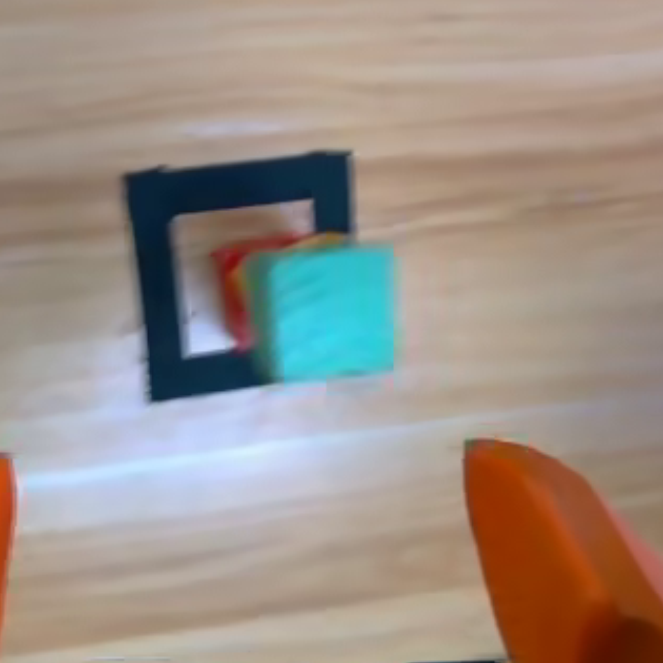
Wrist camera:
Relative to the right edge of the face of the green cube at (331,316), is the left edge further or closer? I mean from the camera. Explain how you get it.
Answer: Normal (right, down, forward): (0.25, 0.16, -0.95)
Result: Closer
